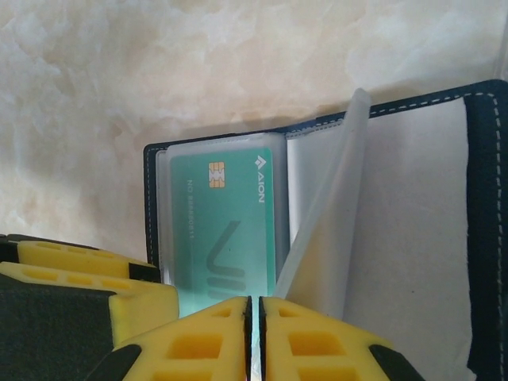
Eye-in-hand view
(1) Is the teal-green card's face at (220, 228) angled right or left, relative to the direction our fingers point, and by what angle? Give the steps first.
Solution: Normal (right, down, forward): x=-0.51, y=0.02, z=-0.86
Fingers: x=0.00, y=-0.43, z=0.91
Result: 33 degrees left.
